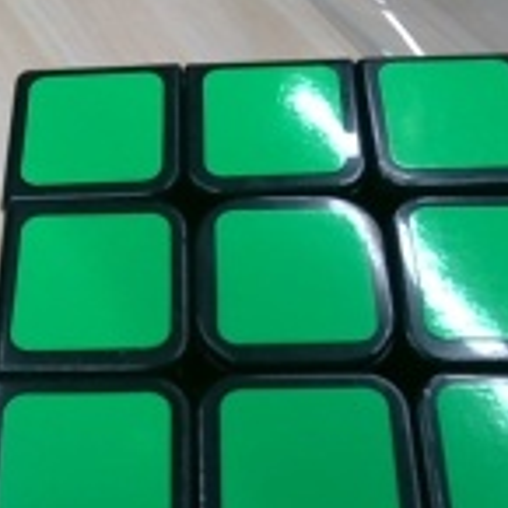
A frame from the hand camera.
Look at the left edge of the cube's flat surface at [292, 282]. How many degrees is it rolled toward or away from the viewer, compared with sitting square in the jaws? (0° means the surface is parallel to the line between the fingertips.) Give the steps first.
Normal (right, down, forward): x=0.01, y=-0.53, z=-0.85
Line between the fingertips: x=1.00, y=0.01, z=0.08
Result: Away by 3°.
